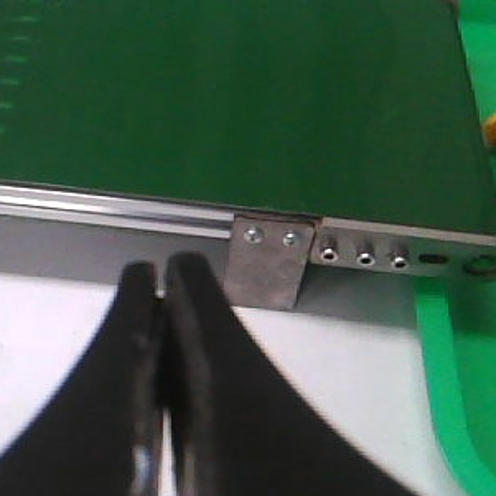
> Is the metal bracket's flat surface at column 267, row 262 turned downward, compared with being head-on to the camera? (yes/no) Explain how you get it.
Normal (right, down, forward): [-0.05, 0.82, -0.57]
Result: yes
